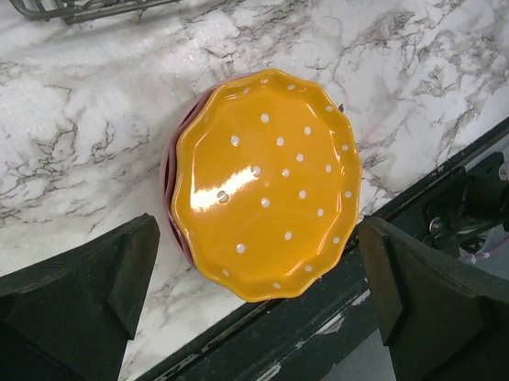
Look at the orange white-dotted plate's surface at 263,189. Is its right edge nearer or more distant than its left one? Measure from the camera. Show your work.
Normal (right, down, forward): (0.54, 0.07, -0.84)
Result: More distant
